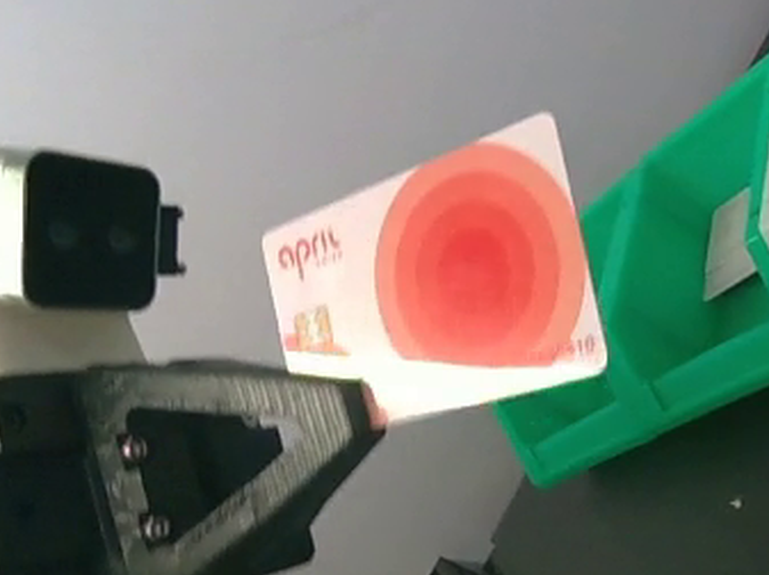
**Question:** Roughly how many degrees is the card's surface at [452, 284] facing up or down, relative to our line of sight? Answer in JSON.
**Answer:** {"direction": "up", "degrees": 3}

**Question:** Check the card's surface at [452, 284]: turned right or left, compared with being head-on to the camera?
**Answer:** left

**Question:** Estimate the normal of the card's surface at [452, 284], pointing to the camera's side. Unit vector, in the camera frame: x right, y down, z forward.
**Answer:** [-0.56, -0.04, -0.83]

